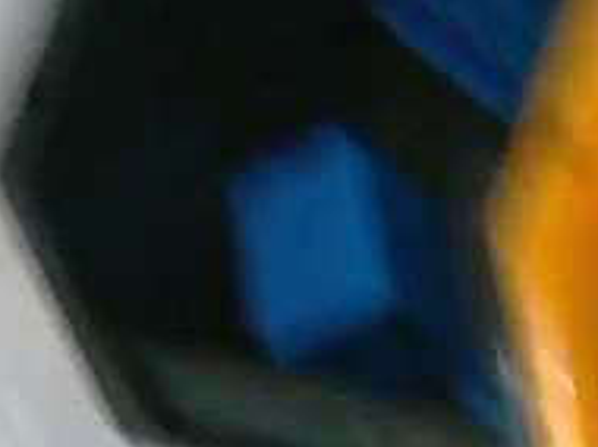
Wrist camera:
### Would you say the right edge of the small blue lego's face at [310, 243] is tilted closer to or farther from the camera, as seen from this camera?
Closer.

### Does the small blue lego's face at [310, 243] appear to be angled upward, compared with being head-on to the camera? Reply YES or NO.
YES

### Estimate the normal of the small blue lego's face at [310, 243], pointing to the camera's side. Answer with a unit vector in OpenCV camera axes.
[-0.61, -0.41, -0.68]

